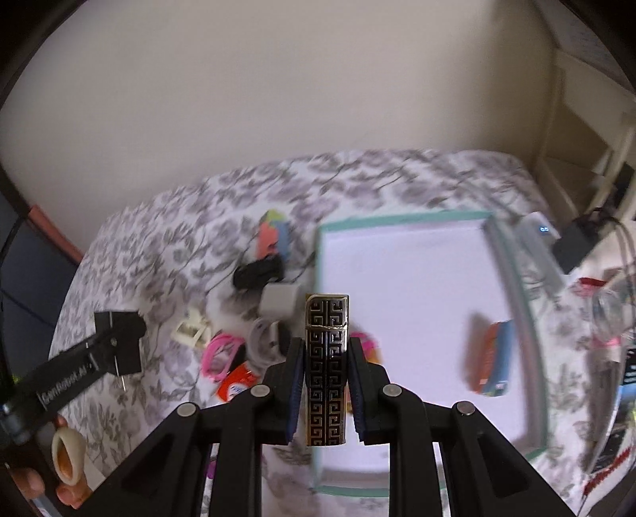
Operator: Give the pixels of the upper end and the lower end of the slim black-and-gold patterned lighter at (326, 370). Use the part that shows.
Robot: (327, 293) and (325, 446)
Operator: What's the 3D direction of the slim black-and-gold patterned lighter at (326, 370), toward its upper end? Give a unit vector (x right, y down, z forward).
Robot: [0.01, -0.98, 0.20]
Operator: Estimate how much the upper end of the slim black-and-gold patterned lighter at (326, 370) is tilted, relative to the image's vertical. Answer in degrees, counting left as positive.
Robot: -1
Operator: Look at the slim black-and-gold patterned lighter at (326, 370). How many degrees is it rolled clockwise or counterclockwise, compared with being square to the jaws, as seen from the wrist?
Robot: 0 degrees
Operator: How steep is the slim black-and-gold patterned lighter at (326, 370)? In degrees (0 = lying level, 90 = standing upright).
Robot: 23 degrees
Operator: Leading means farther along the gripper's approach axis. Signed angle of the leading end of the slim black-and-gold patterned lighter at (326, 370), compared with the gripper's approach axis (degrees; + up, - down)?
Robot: 69
